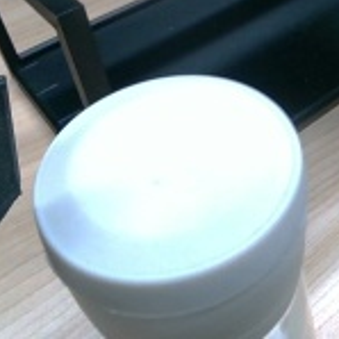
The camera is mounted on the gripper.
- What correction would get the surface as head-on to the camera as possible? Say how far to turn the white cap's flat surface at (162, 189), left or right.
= Turn it right by 12°
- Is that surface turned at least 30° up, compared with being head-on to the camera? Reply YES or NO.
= YES
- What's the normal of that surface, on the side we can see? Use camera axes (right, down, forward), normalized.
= [-0.16, -0.64, -0.75]
